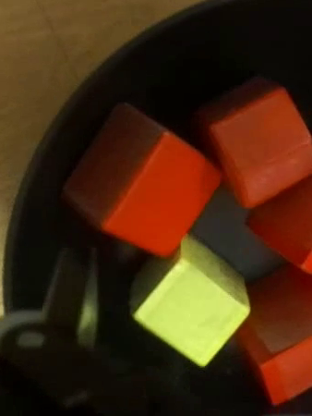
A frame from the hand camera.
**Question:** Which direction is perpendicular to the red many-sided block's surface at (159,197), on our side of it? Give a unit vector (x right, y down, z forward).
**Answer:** x=0.49, y=0.42, z=-0.76

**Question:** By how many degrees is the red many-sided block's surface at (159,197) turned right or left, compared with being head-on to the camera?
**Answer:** 33 deg right.

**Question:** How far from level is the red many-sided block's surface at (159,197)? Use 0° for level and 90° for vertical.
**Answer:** 25 deg.

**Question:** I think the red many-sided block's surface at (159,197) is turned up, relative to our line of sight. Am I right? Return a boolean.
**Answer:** False

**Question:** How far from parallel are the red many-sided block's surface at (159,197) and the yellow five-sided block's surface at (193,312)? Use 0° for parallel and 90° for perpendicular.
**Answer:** 24 deg.

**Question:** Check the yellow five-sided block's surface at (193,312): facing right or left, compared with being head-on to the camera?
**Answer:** Right.

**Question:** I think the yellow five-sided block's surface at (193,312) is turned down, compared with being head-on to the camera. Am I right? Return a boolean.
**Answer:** True

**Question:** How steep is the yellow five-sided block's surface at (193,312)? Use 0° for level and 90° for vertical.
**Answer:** 4 deg.

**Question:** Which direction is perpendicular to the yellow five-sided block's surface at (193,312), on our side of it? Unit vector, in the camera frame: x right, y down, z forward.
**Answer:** x=0.15, y=0.27, z=-0.95

